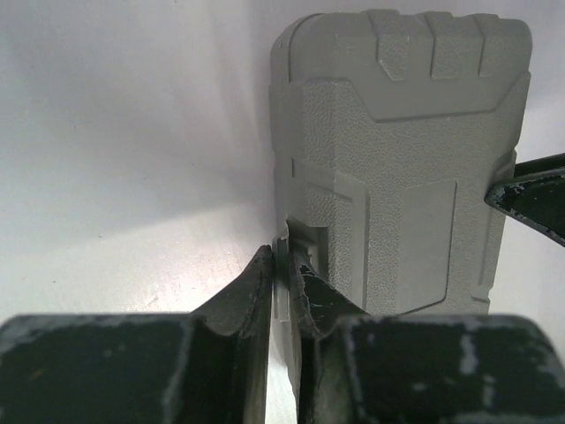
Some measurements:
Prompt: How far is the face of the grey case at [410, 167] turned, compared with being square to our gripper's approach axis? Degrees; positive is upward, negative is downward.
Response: 31

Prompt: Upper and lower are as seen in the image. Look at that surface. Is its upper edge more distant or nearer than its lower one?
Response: Nearer

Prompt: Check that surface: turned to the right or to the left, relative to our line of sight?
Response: Right

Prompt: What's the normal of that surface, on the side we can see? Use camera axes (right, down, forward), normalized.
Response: (0.33, 0.31, -0.89)

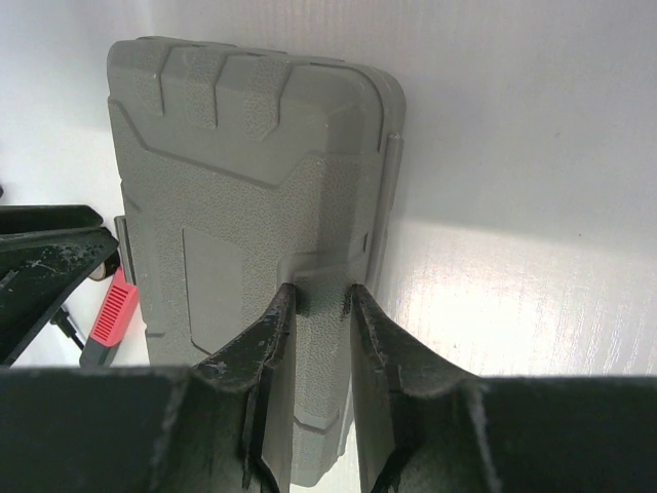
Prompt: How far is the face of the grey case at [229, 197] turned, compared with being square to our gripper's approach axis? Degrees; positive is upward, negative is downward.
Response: 26

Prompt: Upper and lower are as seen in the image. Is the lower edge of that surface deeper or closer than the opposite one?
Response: Deeper

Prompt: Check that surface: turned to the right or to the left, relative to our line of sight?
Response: Left

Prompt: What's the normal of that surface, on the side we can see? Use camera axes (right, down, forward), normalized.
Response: (-0.49, 0.37, -0.79)

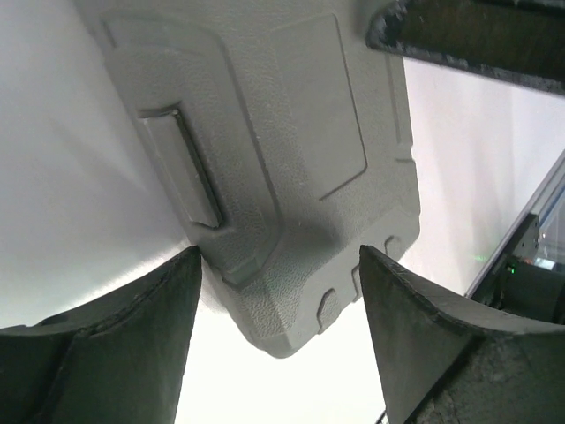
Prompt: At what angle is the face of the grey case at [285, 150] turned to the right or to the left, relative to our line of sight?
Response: Right by 38°

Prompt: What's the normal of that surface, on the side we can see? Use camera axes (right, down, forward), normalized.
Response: (0.61, 0.20, -0.77)

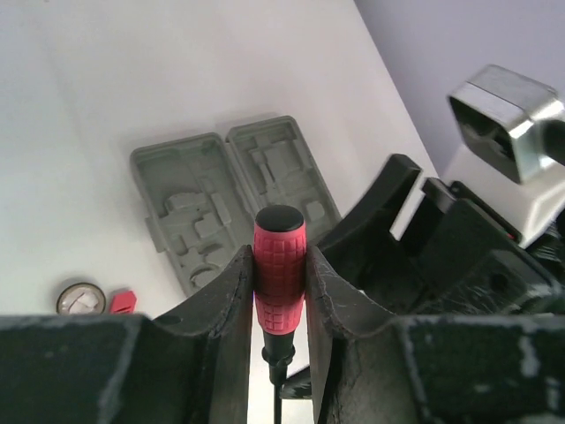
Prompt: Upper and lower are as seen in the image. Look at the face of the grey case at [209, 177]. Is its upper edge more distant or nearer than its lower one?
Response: More distant

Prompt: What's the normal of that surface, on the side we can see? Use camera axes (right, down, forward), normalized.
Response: (0.48, -0.28, -0.83)

